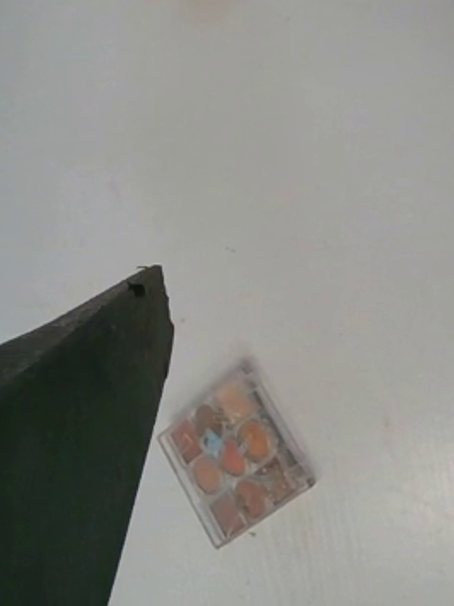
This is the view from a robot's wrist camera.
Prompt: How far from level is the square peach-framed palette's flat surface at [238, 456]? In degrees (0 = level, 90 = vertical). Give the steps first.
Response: Normal (right, down, forward): [-0.68, 0.16, -0.72]
Up: [-0.68, 0.18, -0.71]
Result: 1°.

